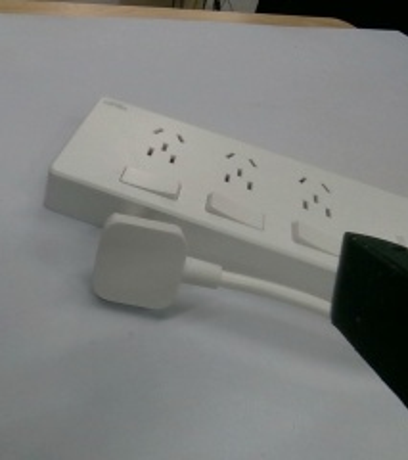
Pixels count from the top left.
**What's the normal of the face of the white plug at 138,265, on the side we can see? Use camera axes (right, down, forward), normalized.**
(0.18, 0.32, -0.93)

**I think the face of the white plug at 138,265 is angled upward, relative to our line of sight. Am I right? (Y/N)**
N

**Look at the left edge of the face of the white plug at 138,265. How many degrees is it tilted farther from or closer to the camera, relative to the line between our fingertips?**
1° farther

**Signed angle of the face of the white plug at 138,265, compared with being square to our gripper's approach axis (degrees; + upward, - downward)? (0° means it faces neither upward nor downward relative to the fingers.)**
-1

